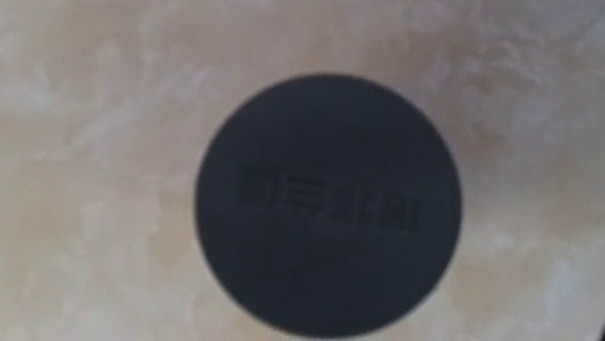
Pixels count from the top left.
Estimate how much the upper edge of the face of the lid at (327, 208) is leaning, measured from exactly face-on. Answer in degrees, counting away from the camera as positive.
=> 5
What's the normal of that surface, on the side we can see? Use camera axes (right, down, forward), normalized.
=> (-0.01, -0.14, -0.99)
